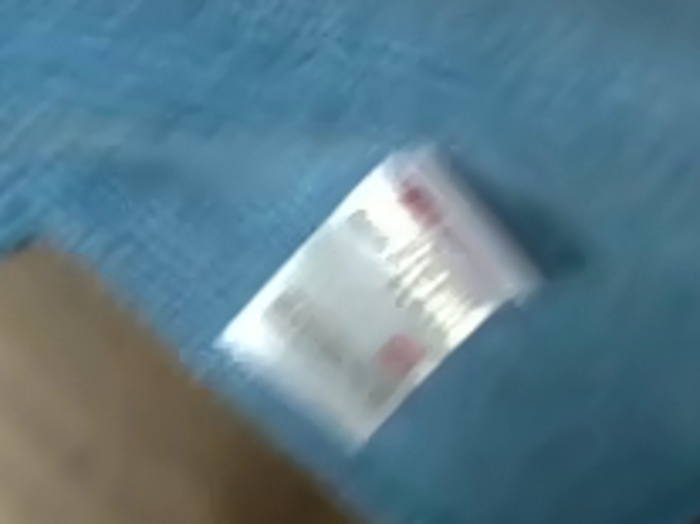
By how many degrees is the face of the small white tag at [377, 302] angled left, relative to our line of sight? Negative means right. -1
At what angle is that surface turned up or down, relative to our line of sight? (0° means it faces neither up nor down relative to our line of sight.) 5 degrees down.
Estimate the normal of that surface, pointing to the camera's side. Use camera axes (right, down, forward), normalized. (-0.01, 0.05, -1.00)
